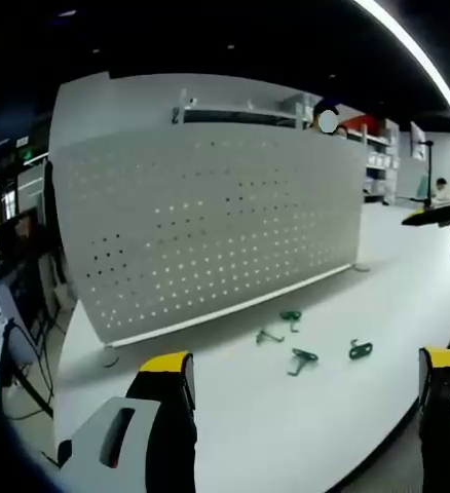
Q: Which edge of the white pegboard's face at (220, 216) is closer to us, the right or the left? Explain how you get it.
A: Normal (right, down, forward): (0.34, 0.26, -0.91)
Result: left
